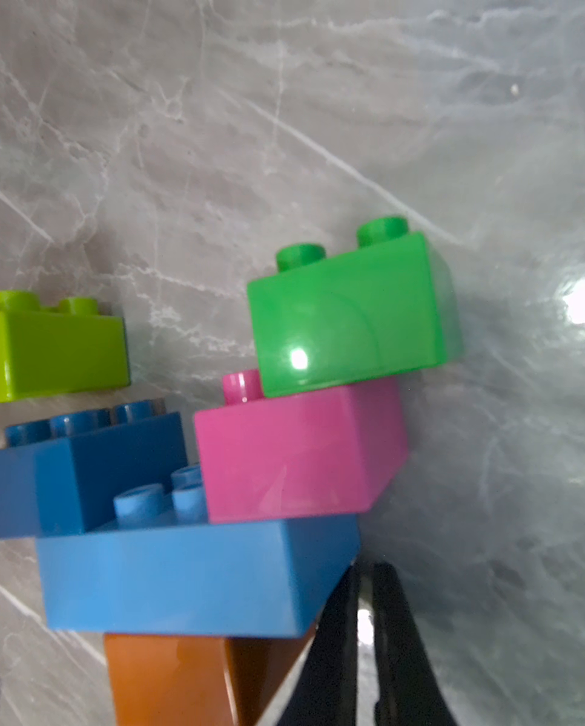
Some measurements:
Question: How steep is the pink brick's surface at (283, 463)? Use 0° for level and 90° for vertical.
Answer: 1°.

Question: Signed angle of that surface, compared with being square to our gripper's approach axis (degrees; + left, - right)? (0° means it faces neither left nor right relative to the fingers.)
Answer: 18

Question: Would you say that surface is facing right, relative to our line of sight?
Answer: Nope.

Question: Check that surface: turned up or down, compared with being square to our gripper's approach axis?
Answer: Up.

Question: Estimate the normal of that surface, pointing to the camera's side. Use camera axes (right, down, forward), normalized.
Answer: [-0.46, 0.07, -0.88]

